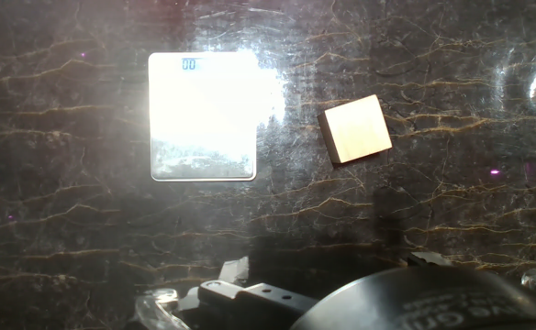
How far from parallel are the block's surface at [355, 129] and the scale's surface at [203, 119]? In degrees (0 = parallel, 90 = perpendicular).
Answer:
6 deg
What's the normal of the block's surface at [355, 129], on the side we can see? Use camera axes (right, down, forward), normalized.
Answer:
x=-0.02, y=0.00, z=-1.00
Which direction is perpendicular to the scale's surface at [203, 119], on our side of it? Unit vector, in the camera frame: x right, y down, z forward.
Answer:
x=0.07, y=-0.04, z=-1.00
